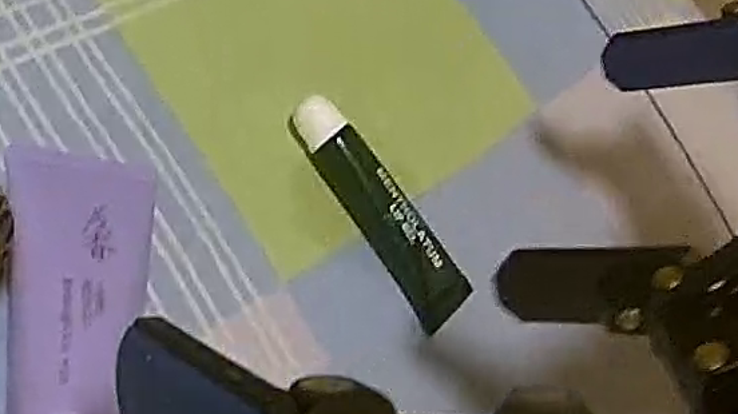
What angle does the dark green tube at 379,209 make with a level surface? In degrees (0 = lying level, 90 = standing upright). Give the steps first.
Ends: lower 451,319; upper 301,101
Axis, upper to lower (right, down, forward): [0.60, 0.80, -0.08]
Up: [0.53, -0.40, -0.75]
Result: 3°

